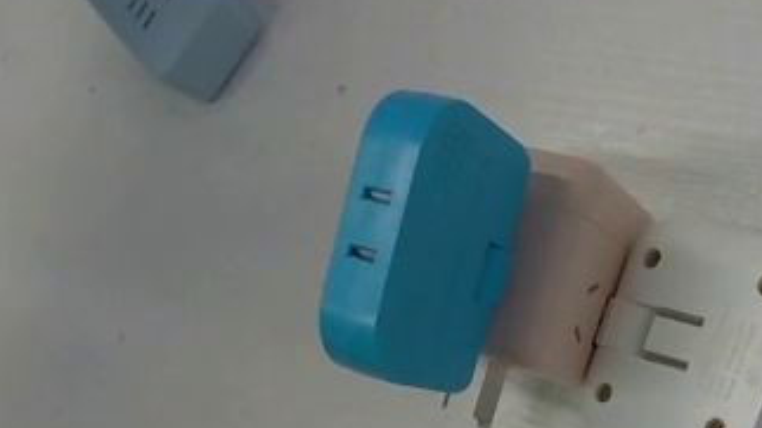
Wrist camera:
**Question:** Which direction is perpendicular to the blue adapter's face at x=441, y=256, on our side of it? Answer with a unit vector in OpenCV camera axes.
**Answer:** (0.78, 0.15, -0.61)

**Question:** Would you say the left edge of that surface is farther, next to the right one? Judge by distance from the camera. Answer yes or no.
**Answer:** no

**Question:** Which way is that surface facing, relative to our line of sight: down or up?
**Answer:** down

